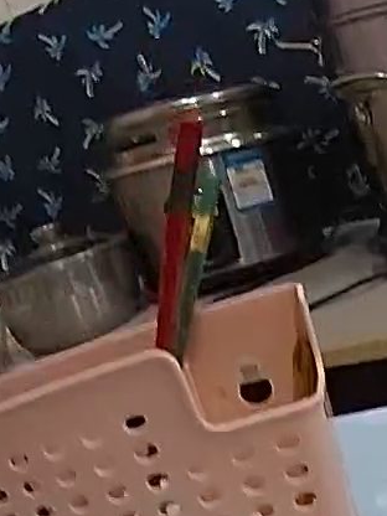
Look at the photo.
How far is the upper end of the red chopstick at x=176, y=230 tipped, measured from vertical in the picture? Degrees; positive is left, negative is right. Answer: -7
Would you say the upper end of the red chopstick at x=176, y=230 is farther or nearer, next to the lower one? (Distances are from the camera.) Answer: nearer
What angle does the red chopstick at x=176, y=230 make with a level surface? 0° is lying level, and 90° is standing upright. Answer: 64°
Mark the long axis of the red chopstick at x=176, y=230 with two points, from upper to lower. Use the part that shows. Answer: x=192, y=114 and x=163, y=349
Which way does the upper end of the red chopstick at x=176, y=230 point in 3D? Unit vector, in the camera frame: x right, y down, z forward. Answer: x=0.11, y=-0.97, z=-0.24
